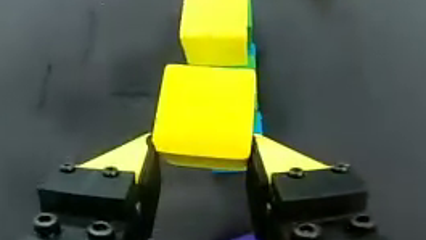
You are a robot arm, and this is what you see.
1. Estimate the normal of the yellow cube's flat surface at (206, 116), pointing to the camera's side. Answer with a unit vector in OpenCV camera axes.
x=-0.05, y=-0.26, z=-0.96
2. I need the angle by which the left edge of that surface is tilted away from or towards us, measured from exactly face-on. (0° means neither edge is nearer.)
4° away
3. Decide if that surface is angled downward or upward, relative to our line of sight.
up
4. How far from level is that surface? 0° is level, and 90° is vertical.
2°
